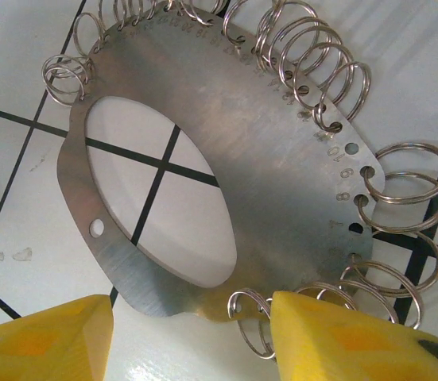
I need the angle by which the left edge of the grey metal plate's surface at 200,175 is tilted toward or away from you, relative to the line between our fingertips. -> away from me by 25 degrees
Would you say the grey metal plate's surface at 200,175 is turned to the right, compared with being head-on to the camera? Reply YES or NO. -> NO
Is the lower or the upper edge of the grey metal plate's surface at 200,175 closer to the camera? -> the lower edge
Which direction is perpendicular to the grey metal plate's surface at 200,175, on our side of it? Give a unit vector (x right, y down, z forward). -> (-0.34, -0.21, -0.92)
